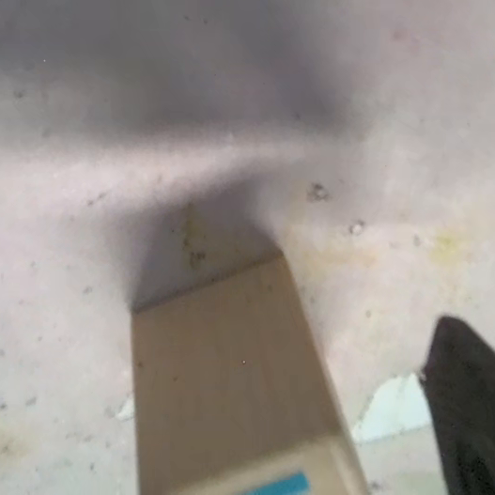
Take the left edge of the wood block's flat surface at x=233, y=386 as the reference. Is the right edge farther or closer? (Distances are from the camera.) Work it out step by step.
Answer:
Normal (right, down, forward): x=-0.25, y=-0.60, z=-0.76
Result: Closer.
